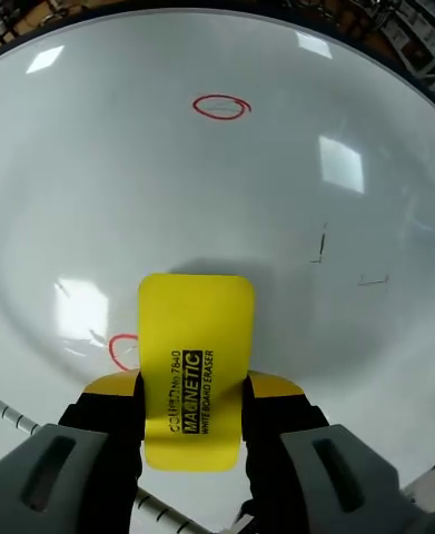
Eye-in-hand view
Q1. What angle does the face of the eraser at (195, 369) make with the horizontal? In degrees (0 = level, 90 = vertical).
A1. 4°

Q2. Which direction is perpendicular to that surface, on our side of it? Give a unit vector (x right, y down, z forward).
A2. (0.13, -0.07, -0.99)

